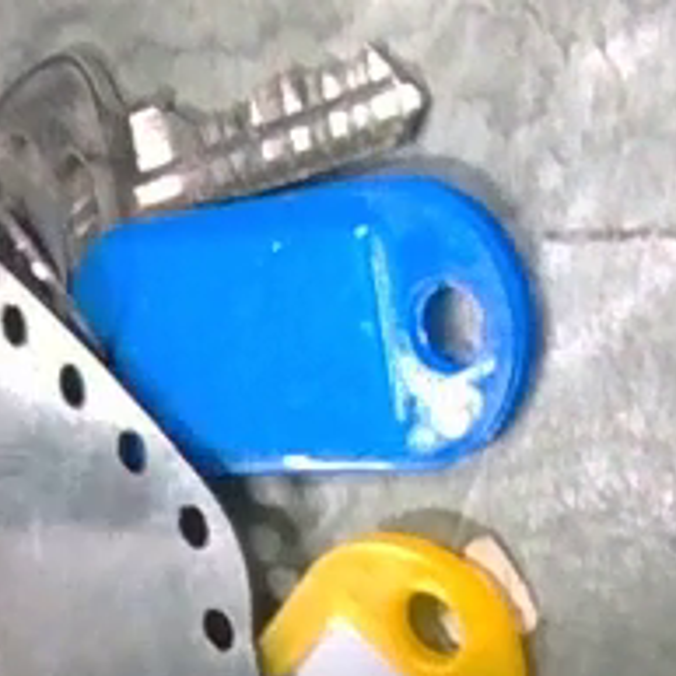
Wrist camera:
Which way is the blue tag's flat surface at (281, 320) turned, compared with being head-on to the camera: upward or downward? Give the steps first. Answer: Normal (right, down, forward): [-0.67, 0.18, -0.72]
Result: down
